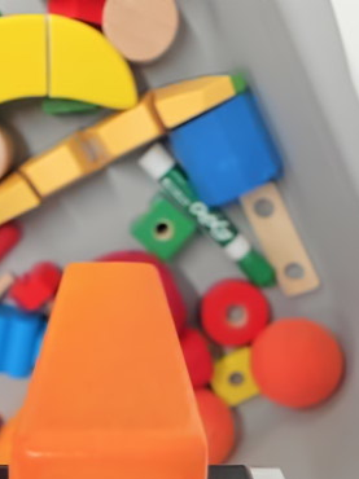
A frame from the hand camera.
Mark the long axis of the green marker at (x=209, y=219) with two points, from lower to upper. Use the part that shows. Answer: (x=272, y=285) and (x=145, y=153)
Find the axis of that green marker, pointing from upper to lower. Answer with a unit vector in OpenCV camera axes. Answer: x=0.69, y=0.70, z=0.18
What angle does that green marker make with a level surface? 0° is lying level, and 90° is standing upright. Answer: 1 degree
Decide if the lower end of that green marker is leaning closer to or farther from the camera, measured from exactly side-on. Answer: farther
